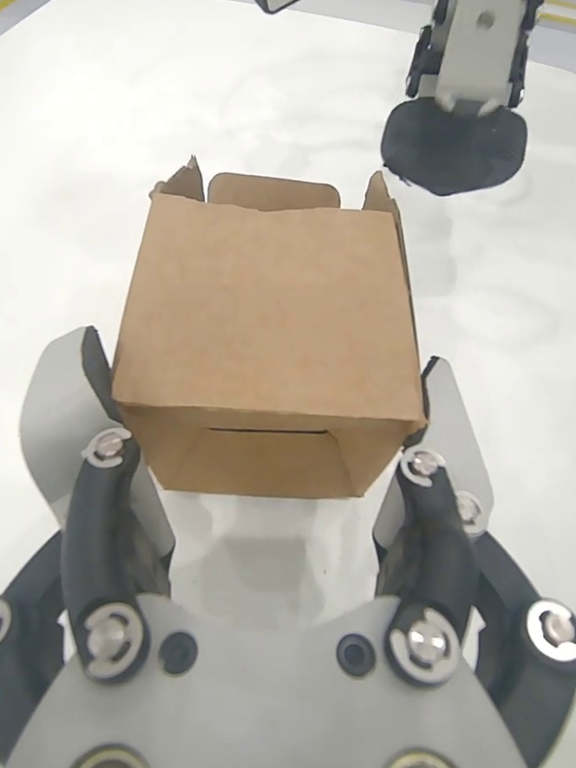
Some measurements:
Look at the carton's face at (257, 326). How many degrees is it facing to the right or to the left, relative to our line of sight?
right by 2 degrees

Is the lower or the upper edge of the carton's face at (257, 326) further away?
upper

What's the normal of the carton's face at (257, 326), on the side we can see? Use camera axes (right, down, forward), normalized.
(0.09, -0.50, -0.86)

